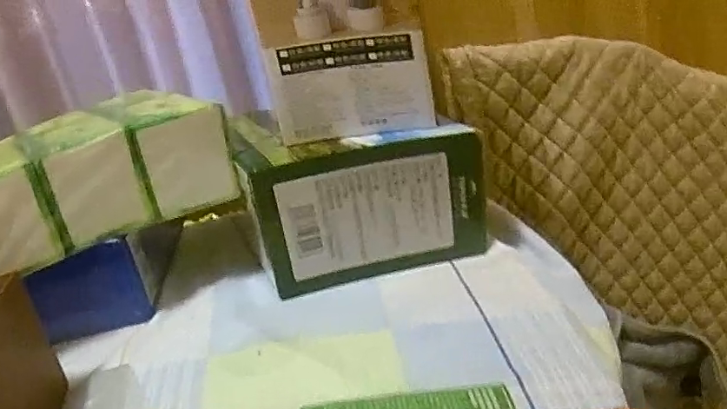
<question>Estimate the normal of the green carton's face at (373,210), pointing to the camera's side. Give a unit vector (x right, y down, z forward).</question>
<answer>(0.32, 0.28, -0.90)</answer>
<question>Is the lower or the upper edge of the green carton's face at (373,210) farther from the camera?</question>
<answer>lower</answer>
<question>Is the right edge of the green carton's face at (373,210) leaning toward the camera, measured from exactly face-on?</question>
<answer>no</answer>
